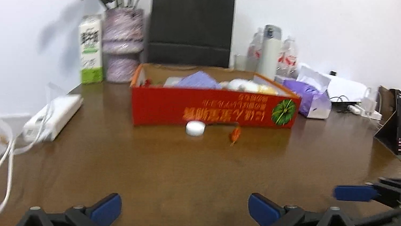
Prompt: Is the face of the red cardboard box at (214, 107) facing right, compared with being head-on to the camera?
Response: Yes

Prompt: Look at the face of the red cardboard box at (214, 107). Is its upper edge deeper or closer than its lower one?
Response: Closer

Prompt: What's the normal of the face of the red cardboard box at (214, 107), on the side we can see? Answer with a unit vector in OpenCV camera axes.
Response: (0.19, 0.44, -0.88)

